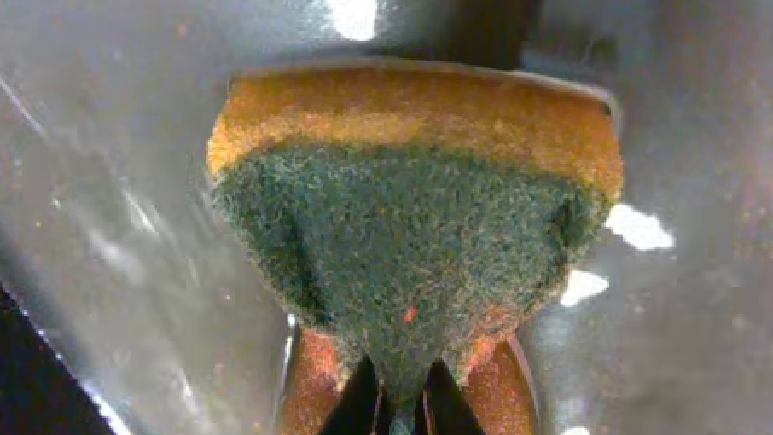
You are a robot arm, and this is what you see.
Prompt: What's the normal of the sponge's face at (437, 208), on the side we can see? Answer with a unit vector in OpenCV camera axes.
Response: x=-0.07, y=0.39, z=-0.92

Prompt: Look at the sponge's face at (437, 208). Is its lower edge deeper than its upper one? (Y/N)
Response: Y

